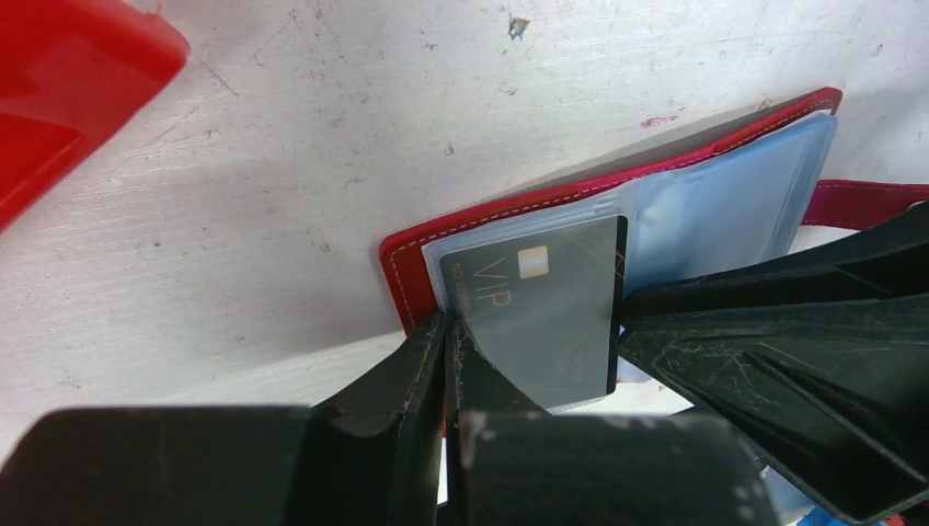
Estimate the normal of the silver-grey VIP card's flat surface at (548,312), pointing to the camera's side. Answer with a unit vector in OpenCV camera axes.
[0.27, 0.52, -0.81]
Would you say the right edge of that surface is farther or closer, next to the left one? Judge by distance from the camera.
Farther.
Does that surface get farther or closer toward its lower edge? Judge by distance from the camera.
Farther.
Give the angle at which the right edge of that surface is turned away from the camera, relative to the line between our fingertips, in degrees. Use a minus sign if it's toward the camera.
16
